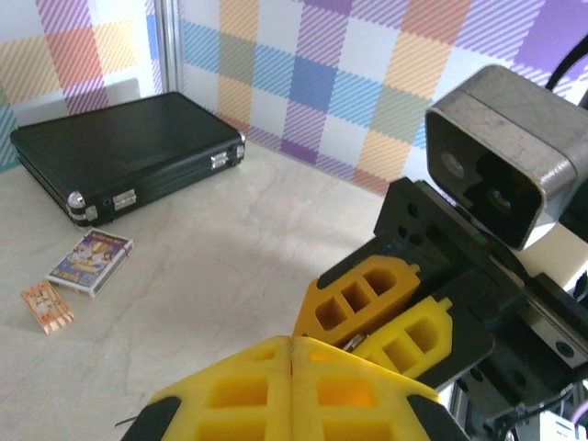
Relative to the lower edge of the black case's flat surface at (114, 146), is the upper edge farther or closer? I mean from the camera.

farther

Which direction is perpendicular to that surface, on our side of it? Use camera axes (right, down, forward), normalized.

[0.18, -0.73, -0.66]

